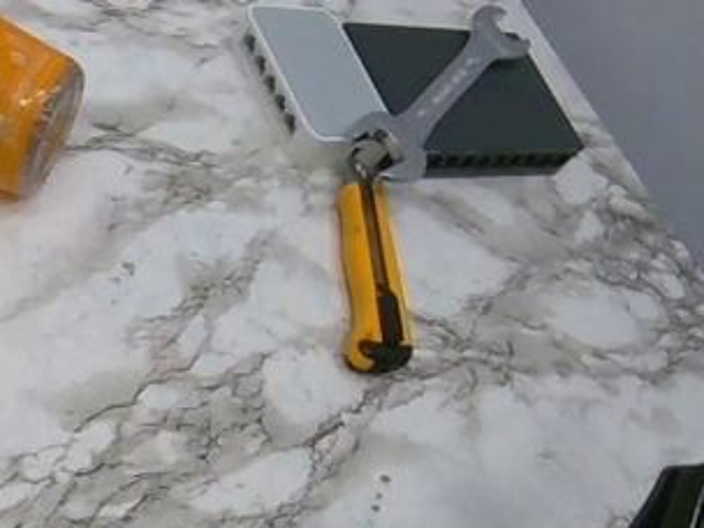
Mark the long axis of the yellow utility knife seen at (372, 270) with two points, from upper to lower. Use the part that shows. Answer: (358, 163) and (385, 371)
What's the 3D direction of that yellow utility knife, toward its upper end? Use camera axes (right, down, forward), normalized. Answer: [-0.12, -0.73, 0.67]
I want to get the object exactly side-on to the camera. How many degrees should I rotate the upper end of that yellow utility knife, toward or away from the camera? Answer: turn it 42 deg toward the camera
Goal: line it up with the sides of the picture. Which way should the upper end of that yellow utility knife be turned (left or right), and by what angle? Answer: turn it 7 deg right
